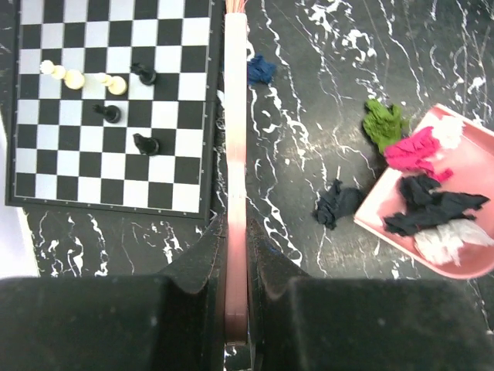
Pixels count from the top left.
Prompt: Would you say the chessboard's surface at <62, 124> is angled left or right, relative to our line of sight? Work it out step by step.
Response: Normal (right, down, forward): (-0.16, 0.01, -0.99)
Result: Left.

